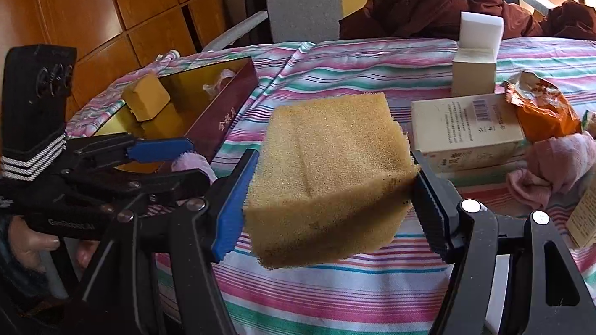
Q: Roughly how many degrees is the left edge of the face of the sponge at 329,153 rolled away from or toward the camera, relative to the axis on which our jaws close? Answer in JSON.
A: {"direction": "away", "degrees": 6}
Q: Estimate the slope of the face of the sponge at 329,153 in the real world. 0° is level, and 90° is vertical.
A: 5 degrees
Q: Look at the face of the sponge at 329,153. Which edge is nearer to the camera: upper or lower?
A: Lower
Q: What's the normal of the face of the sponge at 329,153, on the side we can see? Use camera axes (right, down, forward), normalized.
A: (-0.19, -0.67, -0.72)
